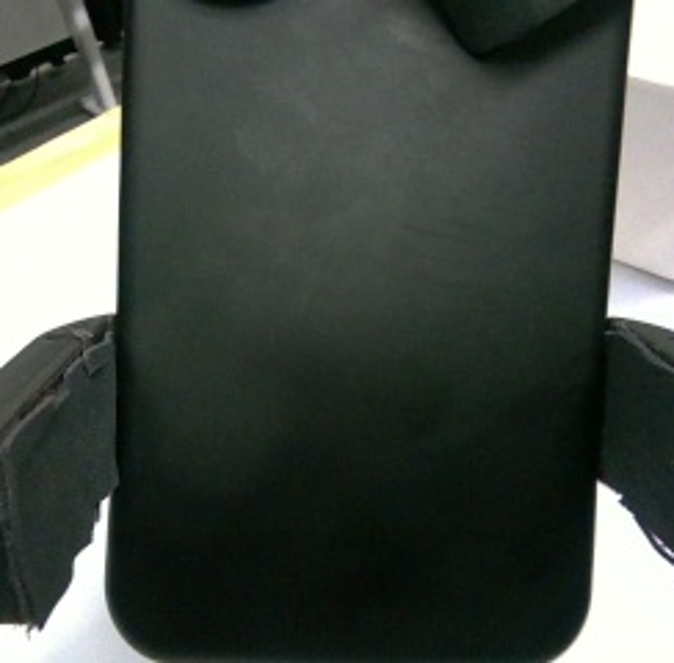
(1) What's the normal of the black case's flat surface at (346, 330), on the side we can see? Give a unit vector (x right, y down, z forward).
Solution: [0.03, 0.06, -1.00]
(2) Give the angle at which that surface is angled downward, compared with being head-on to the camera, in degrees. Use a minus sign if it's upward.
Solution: 3
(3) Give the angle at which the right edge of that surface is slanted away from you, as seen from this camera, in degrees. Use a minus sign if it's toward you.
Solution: 3
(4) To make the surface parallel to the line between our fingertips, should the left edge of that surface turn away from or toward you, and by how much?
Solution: turn it toward me by 2°
